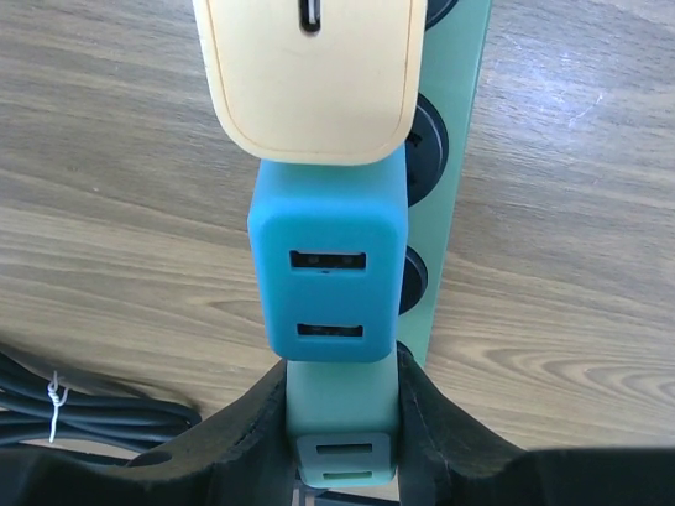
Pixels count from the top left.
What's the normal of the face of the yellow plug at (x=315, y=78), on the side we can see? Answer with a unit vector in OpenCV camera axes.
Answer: [-0.03, 0.67, -0.74]
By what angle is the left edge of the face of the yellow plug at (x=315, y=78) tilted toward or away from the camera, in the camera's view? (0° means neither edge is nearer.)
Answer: 4° away from the camera
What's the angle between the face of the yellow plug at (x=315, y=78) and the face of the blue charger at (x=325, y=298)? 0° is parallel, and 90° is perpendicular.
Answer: 1°
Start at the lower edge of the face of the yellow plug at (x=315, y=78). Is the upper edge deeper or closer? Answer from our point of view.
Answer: Closer
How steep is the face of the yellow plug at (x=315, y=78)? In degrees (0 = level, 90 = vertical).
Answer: 4°
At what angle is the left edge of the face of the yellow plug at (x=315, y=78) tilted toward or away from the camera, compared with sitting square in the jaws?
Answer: 0°
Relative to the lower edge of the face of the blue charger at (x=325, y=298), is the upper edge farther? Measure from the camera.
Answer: No
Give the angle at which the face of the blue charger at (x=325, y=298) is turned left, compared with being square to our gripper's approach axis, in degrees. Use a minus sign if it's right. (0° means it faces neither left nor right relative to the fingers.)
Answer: 0
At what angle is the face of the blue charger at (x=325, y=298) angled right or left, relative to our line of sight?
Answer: 5° left
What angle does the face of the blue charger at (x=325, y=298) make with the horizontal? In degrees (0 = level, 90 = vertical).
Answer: 3°
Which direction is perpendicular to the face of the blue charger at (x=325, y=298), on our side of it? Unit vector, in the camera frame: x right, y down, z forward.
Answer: [-0.04, 0.66, -0.75]
